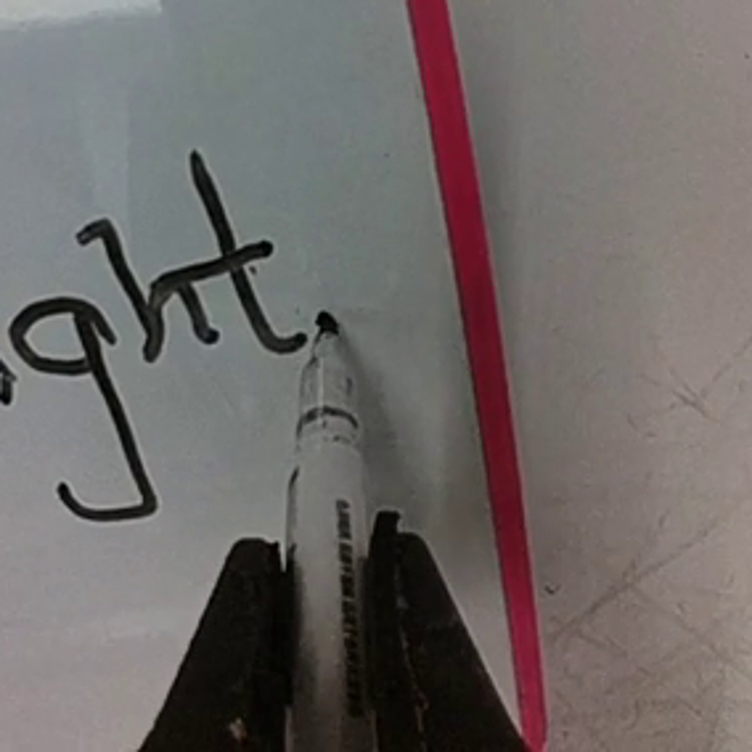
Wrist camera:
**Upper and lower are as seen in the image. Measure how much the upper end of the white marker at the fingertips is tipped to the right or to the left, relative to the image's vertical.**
Right by 1 deg

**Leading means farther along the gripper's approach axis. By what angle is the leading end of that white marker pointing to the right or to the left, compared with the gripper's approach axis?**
Right by 1 deg

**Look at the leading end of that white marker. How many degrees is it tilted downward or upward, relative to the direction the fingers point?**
Down by 15 deg

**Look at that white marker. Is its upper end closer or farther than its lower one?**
Farther

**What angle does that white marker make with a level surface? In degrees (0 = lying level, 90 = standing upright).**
31 deg

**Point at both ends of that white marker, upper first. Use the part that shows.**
<332, 313> and <326, 751>

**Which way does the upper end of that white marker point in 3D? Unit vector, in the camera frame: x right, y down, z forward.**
x=-0.04, y=-0.47, z=0.88

